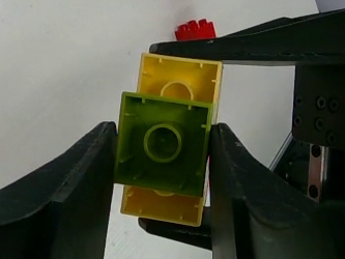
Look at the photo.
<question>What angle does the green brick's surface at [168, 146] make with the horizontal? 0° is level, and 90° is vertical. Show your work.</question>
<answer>Normal (right, down, forward): x=-0.06, y=0.12, z=-0.99
Up: x=0.71, y=0.10, z=-0.70
Result: 49 deg</answer>
